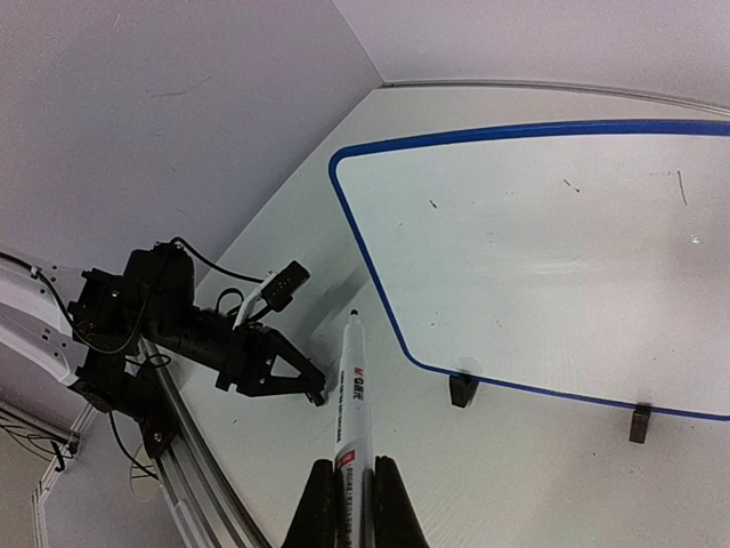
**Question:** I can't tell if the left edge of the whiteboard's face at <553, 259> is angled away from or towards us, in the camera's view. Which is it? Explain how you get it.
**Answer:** Normal (right, down, forward): [-0.50, 0.64, -0.59]
Result: away

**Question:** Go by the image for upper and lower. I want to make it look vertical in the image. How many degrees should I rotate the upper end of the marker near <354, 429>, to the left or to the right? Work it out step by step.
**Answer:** Ends: upper <353, 311>; lower <355, 547>
Result: turn it 1° right

